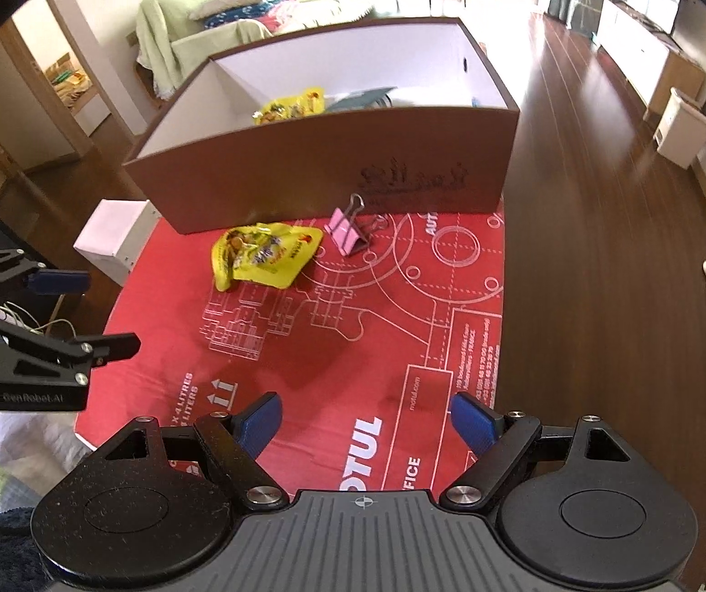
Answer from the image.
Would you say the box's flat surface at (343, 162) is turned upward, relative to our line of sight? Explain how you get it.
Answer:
Normal (right, down, forward): x=-0.05, y=0.90, z=-0.44
Result: No
